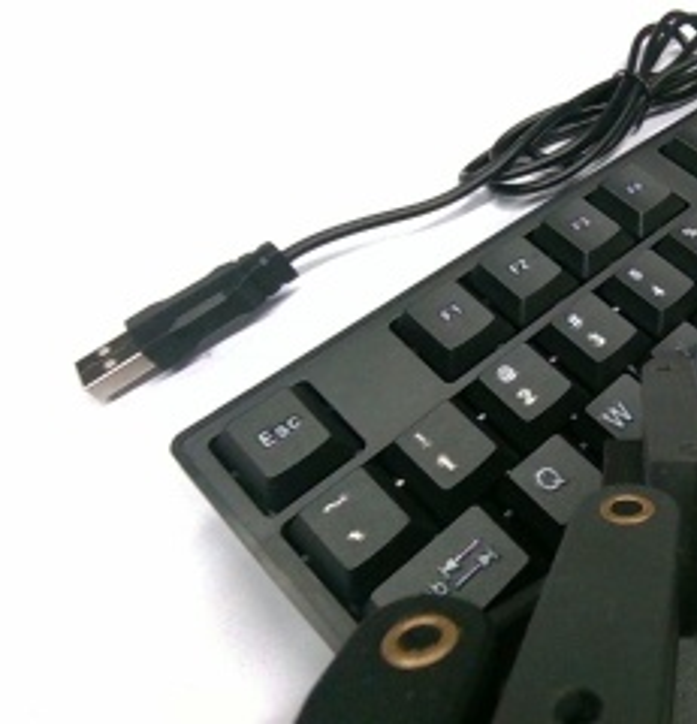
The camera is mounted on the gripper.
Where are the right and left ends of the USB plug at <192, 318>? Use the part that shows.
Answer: <284, 256> and <87, 388>
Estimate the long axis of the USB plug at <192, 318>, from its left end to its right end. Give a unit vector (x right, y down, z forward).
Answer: (0.76, -0.64, 0.10)
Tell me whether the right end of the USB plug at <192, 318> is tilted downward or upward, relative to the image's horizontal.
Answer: up
